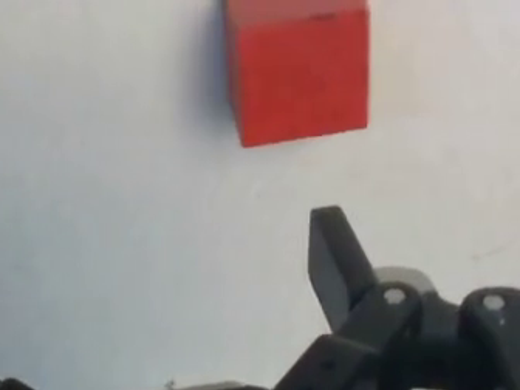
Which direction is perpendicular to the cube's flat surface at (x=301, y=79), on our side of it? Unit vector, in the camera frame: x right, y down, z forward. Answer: x=0.13, y=0.45, z=-0.89
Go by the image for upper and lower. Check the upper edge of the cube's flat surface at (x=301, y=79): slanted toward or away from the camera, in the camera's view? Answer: Toward.
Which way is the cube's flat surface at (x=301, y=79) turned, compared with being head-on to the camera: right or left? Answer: Right.
